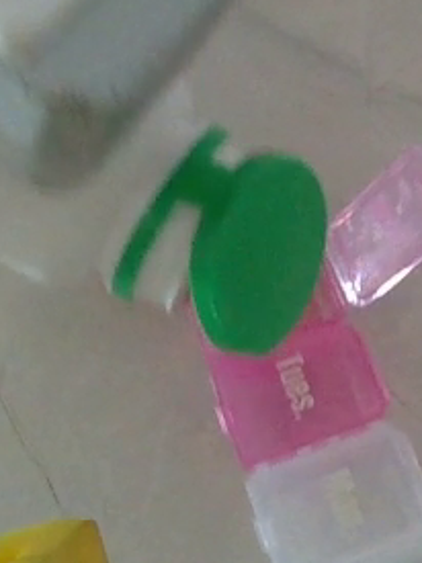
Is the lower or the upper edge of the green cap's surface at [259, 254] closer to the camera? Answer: the upper edge
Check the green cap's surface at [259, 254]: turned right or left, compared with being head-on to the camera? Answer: right
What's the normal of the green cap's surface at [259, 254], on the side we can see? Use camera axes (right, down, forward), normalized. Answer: x=0.71, y=0.23, z=-0.67
